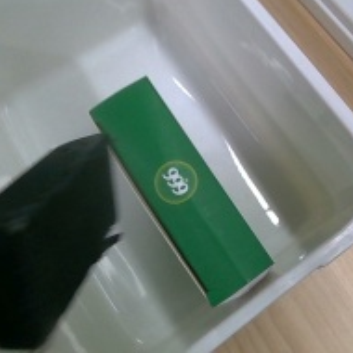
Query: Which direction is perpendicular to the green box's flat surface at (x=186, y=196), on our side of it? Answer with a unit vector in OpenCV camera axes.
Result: x=-0.17, y=-0.21, z=-0.96
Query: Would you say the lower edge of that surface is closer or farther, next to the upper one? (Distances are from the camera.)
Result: closer
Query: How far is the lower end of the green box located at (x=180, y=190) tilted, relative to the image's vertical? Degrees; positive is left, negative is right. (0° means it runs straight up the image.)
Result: -32
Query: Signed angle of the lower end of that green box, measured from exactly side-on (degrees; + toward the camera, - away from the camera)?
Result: 15
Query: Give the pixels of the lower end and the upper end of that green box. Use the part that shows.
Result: (x=243, y=289) and (x=118, y=92)
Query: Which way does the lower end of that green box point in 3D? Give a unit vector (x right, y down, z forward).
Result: x=0.52, y=0.81, z=-0.27
